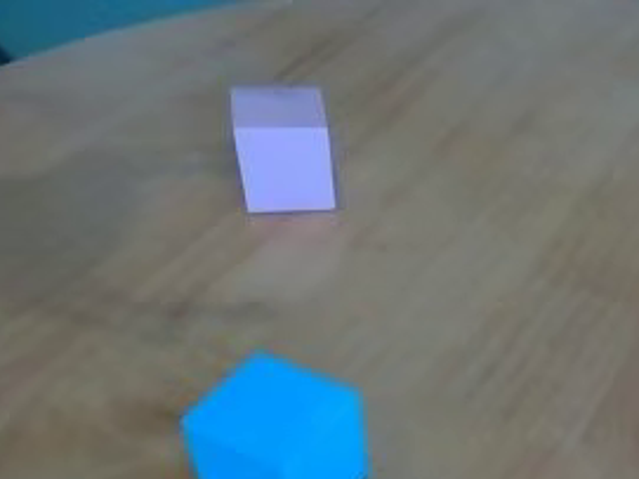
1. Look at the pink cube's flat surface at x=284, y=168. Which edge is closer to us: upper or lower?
the upper edge
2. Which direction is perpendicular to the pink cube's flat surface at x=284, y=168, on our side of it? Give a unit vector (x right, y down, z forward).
x=0.05, y=0.55, z=-0.83
